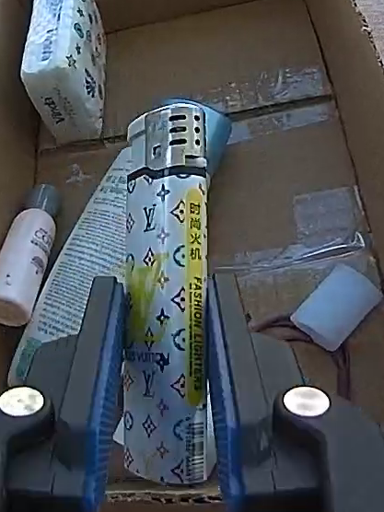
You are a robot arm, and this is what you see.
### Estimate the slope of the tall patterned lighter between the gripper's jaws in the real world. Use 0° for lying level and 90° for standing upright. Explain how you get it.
Ends: upper (168, 103); lower (163, 484)
Axis, lower to upper (right, down, forward): (0.01, -1.00, 0.09)
Up: (-0.23, -0.39, -0.89)
Result: 18 degrees

